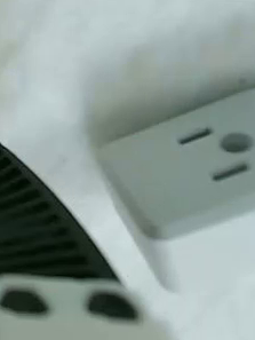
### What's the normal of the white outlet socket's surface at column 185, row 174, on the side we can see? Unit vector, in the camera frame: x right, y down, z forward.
x=-0.24, y=-0.65, z=-0.72

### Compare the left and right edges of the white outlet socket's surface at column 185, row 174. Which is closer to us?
right

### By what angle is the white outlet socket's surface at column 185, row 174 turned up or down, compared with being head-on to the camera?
41 degrees up

